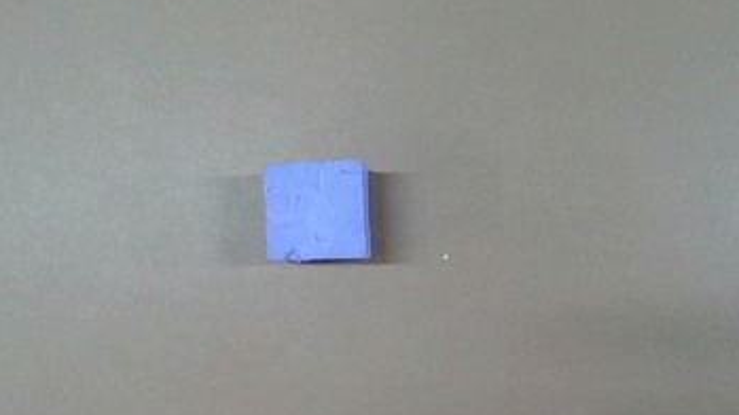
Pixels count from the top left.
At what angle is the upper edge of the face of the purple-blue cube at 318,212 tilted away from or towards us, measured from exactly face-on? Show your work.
Normal (right, down, forward): (-0.03, -0.05, -1.00)
Result: away from us by 3 deg
